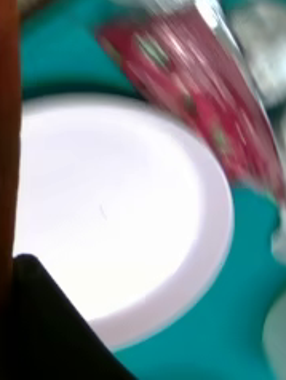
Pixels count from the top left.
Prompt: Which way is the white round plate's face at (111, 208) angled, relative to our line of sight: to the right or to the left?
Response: To the right

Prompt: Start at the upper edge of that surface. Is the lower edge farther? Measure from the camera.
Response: Yes

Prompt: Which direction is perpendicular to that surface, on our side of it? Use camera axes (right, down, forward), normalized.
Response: (0.29, 0.59, -0.75)

